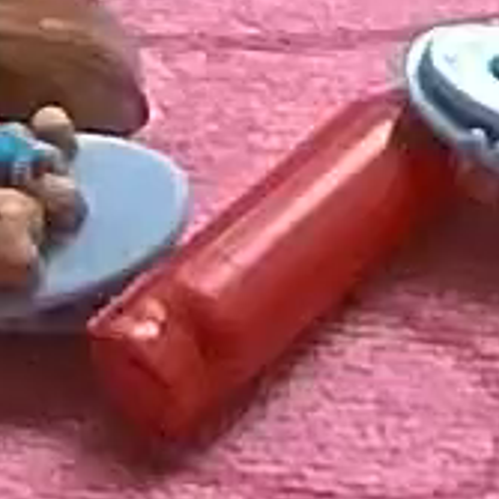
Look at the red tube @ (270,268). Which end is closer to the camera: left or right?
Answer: The left end.
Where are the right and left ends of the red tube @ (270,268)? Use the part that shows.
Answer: (429,132) and (112,405)
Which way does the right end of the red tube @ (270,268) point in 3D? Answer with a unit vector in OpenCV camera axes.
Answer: [0.66, -0.56, 0.50]
